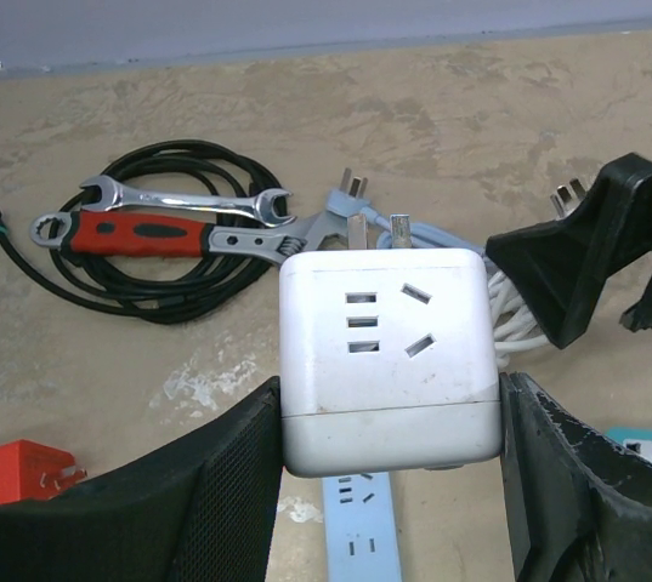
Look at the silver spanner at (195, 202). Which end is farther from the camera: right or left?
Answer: left
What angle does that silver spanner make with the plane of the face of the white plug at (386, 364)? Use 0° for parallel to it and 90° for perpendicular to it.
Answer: 1°
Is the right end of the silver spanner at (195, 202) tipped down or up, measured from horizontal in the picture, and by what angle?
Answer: 5° down
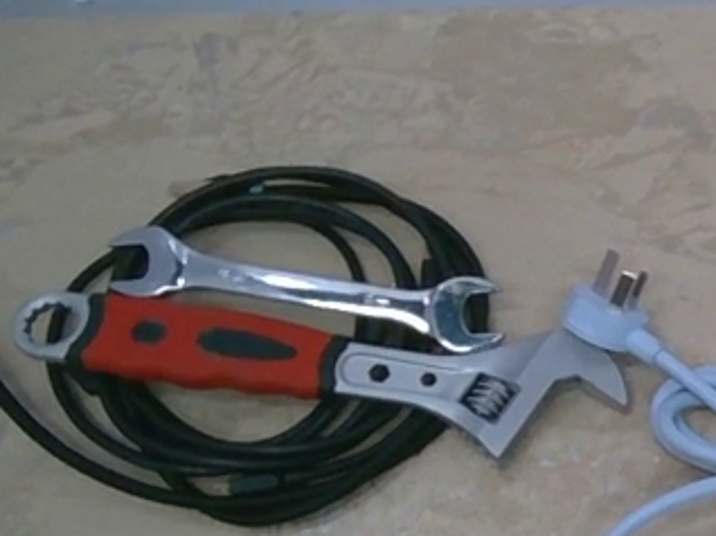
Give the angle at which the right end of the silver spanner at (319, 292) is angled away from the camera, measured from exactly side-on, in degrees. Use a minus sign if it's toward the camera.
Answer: -19
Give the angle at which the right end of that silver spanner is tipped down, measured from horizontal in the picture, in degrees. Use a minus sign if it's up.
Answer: 10
